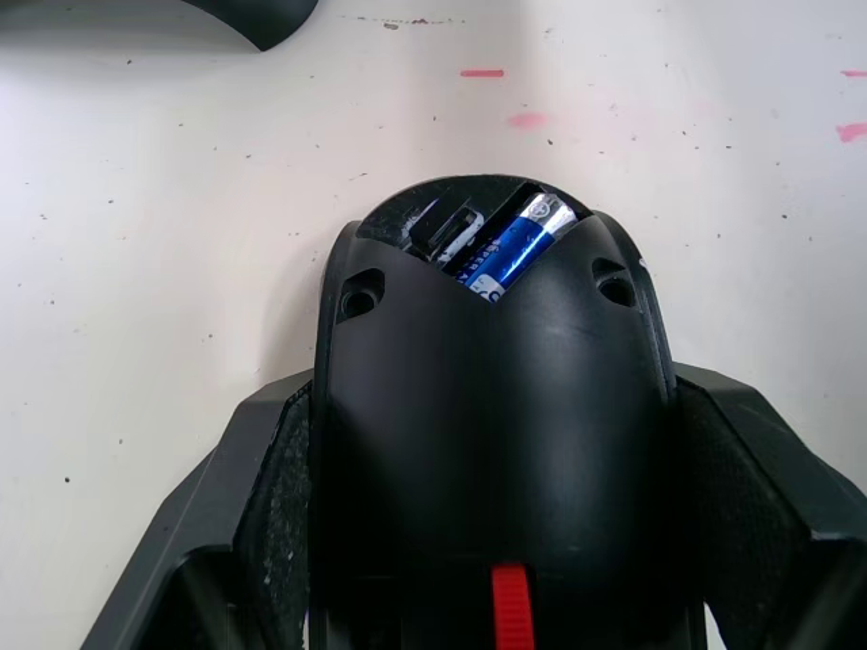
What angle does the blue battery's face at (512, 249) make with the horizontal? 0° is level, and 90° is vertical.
15 degrees

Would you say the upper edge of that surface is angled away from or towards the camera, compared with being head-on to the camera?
away from the camera

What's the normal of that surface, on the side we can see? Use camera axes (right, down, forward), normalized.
[-0.05, -0.64, -0.77]

